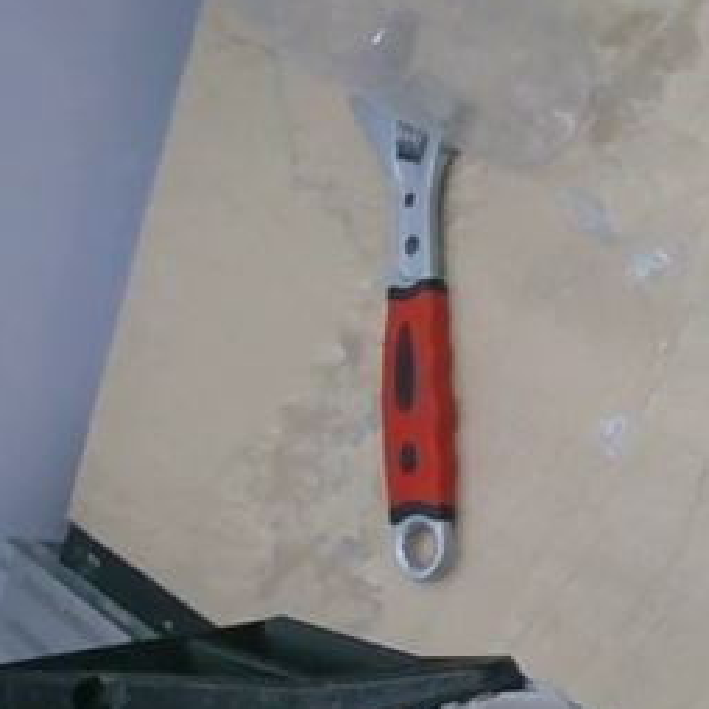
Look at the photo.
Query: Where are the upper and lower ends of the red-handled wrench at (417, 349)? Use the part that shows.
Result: (413, 98) and (421, 579)
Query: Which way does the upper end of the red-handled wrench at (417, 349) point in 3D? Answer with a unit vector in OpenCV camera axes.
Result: (0.00, -0.97, 0.24)
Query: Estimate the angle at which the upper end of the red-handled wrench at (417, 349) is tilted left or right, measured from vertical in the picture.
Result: Left by 1 deg
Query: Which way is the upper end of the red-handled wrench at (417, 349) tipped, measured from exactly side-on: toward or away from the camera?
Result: Away from the camera
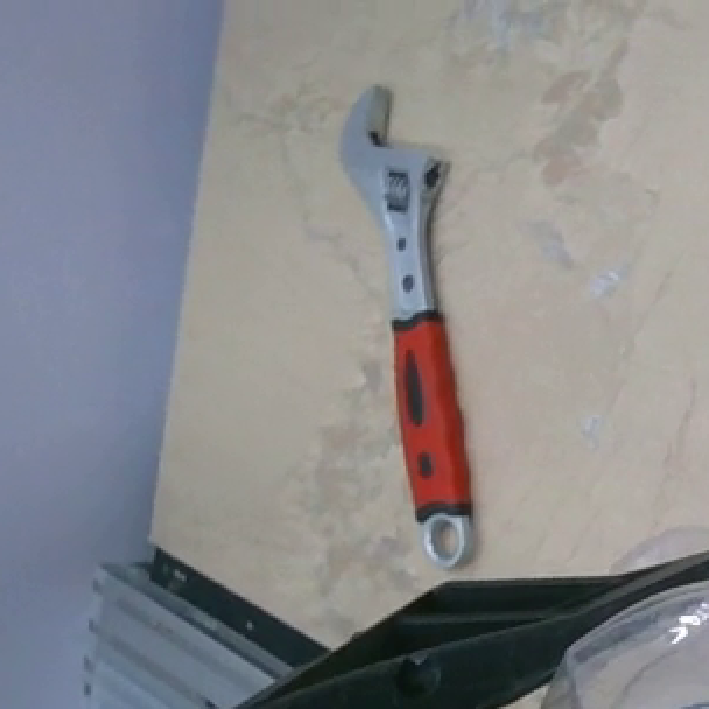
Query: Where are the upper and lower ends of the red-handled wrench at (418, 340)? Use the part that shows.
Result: (382, 87) and (451, 568)
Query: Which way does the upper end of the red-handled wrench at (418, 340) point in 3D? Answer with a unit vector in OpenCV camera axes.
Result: (-0.10, -0.96, 0.25)
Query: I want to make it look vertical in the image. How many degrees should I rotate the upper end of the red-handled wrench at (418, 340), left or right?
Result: Turn it right by 8 deg
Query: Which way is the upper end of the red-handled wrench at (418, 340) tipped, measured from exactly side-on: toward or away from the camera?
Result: Away from the camera
